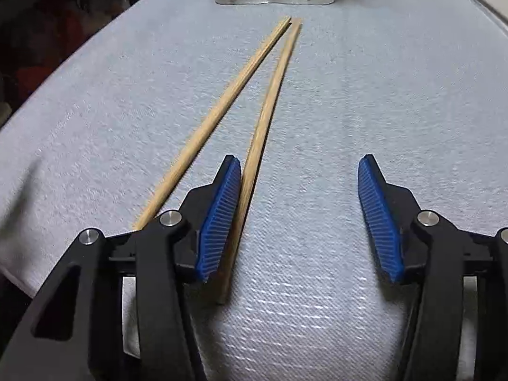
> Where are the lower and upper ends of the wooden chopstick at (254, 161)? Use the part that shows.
(217, 303) and (295, 17)
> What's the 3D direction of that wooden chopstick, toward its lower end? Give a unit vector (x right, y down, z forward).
x=-0.21, y=0.82, z=-0.53
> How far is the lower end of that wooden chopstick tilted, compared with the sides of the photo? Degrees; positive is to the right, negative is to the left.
-15
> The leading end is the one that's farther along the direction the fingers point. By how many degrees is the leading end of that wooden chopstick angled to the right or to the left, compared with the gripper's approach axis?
6 degrees right
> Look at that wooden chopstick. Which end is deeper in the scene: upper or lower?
upper
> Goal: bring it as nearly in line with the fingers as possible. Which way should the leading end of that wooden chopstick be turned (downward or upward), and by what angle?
turn it 22 degrees down
